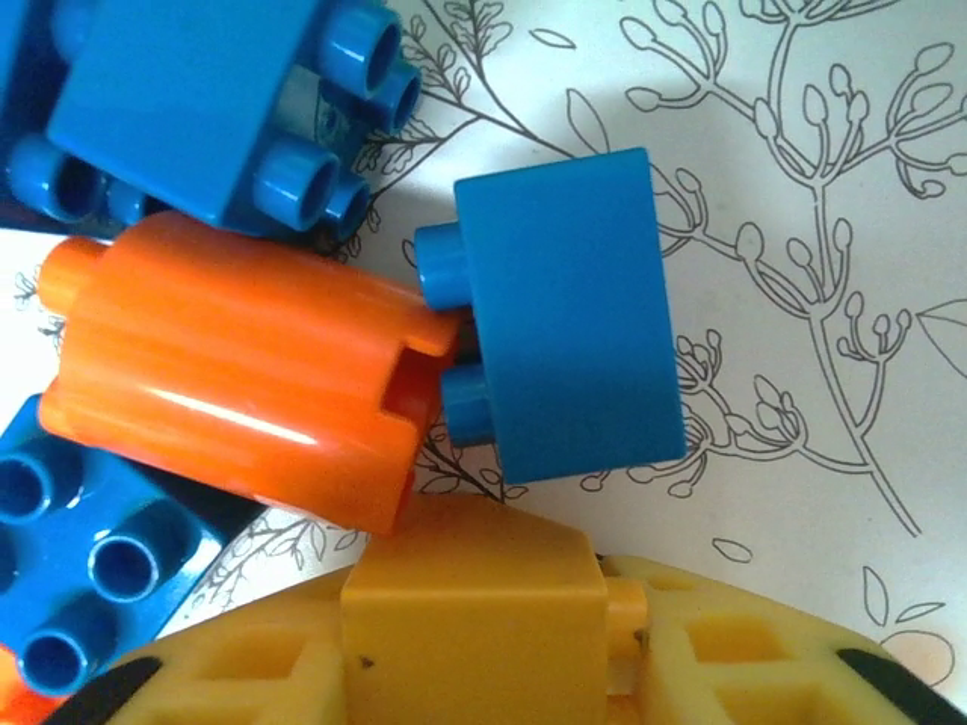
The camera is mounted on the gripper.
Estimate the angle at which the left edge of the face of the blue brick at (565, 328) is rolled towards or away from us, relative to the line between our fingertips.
1° away
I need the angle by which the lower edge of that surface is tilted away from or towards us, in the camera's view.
3° away
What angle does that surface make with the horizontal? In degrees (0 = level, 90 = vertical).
1°
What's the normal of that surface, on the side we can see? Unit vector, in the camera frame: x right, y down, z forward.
(-0.03, 0.11, -0.99)
